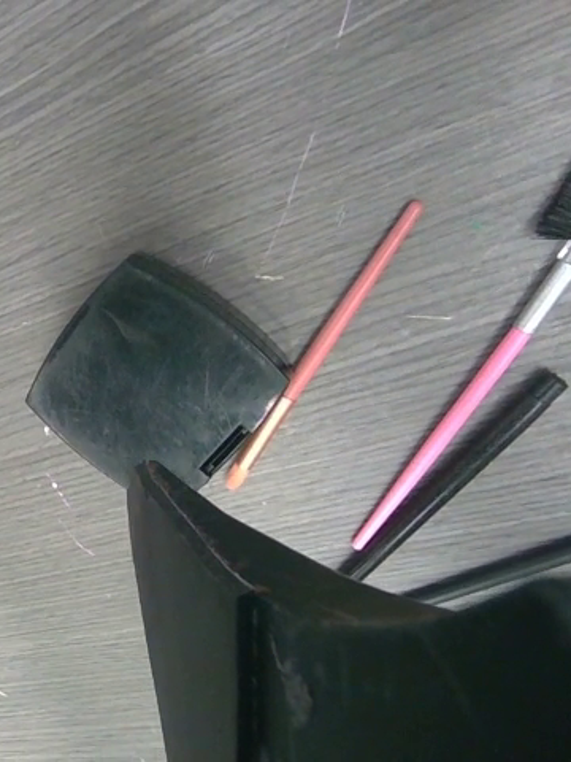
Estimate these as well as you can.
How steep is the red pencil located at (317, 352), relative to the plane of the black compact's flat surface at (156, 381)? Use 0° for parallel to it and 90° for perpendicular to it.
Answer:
0°
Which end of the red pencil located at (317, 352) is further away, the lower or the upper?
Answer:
lower
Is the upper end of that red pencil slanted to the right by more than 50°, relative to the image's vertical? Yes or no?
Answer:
no
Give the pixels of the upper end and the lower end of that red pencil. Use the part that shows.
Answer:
(418, 201) and (227, 487)
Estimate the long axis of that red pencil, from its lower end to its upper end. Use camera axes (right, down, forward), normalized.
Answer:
[0.51, -0.82, -0.28]
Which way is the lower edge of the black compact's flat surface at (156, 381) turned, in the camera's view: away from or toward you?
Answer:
away
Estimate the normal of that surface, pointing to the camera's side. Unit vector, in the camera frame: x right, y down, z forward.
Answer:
[-0.01, 0.32, -0.95]
